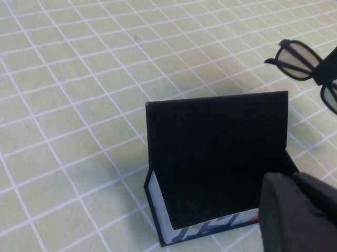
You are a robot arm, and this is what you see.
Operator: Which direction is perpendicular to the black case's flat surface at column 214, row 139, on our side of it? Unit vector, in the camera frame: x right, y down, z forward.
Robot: (0.33, 0.17, -0.93)
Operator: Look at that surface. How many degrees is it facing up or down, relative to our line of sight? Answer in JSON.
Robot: {"direction": "down", "degrees": 14}
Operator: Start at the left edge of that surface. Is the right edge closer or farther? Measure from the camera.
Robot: farther
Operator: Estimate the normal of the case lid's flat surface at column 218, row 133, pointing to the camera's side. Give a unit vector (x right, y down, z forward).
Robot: (0.34, 0.18, -0.92)
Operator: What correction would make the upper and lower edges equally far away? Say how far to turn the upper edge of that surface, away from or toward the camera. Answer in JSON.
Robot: {"turn": "away", "degrees": 13}
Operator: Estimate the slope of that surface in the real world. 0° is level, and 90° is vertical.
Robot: 51 degrees
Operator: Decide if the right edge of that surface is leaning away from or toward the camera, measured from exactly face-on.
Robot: away
